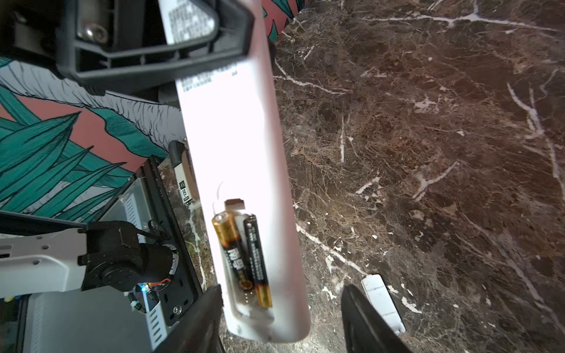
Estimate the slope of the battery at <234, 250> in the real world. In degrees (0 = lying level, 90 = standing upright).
43°

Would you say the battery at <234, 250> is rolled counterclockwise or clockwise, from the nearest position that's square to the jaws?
CCW

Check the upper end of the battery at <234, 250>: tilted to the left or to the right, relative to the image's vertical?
left

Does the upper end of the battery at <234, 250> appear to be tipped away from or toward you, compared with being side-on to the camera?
toward

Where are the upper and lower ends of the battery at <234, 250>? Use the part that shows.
<219, 212> and <249, 290>

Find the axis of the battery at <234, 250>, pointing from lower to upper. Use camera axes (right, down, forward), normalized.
x=-0.26, y=-0.92, z=-0.28

